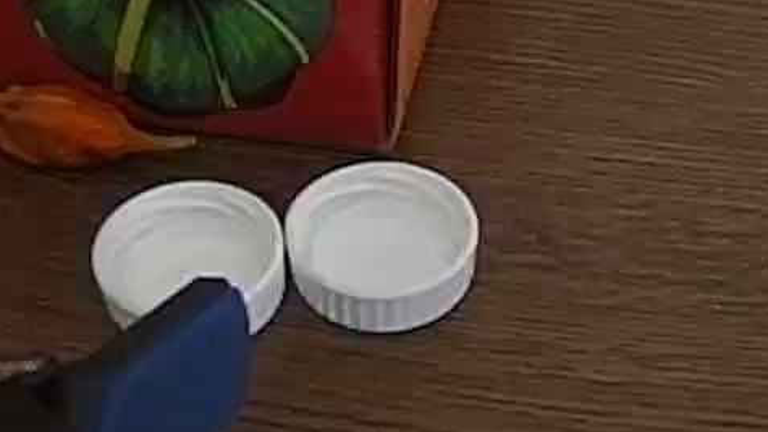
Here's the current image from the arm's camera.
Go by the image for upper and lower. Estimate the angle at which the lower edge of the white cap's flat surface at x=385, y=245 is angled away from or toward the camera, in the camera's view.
toward by 42°

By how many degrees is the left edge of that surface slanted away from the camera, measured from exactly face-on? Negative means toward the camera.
7

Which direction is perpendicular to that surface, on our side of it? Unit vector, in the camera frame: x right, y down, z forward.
(-0.09, -0.69, -0.72)

